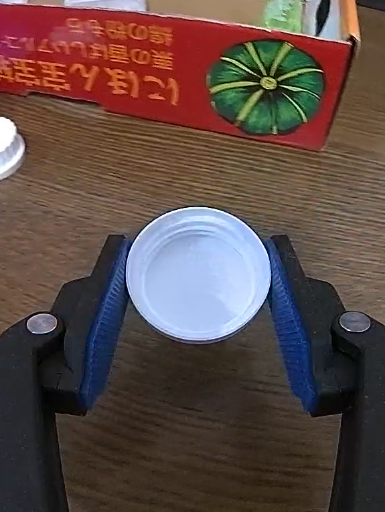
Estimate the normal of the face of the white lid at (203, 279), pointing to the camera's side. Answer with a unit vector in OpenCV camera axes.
x=-0.02, y=-0.37, z=-0.93
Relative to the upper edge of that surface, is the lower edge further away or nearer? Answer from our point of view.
Nearer
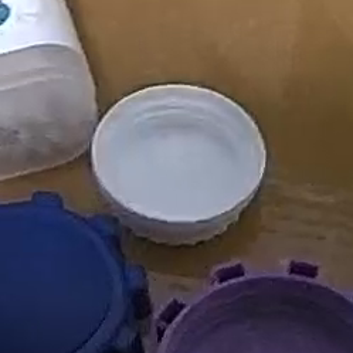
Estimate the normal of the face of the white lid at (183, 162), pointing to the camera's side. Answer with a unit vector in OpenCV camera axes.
x=0.00, y=-0.49, z=-0.87
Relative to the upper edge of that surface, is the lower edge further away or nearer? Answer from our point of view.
Nearer
